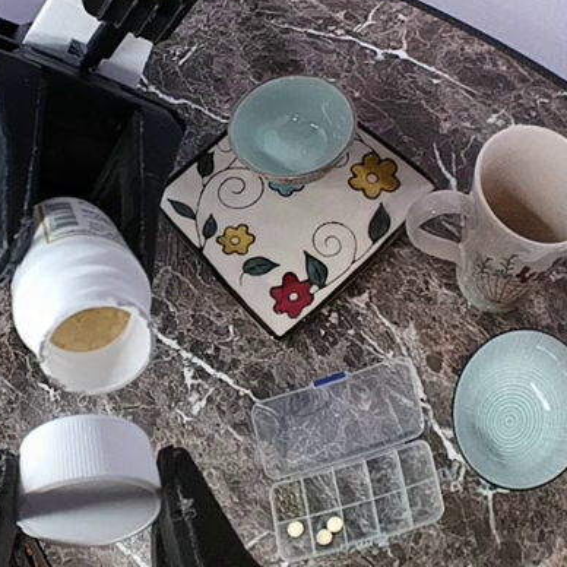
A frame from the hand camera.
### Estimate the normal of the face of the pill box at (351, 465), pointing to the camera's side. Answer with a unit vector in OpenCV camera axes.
(-0.12, -0.40, -0.91)

